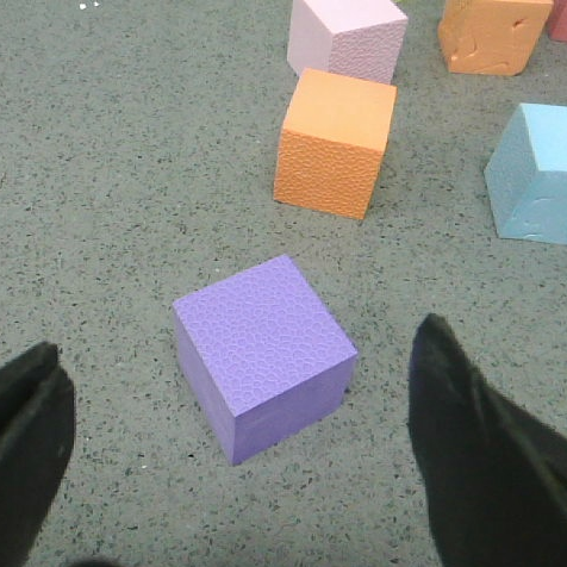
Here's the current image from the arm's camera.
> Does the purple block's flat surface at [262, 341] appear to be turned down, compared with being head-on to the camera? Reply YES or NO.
NO
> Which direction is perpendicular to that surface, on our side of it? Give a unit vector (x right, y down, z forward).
[0.09, -0.57, -0.82]
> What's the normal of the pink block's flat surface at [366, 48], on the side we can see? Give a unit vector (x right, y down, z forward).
[0.41, 0.76, -0.51]
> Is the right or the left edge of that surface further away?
The right edge.
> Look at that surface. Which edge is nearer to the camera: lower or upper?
The upper edge.
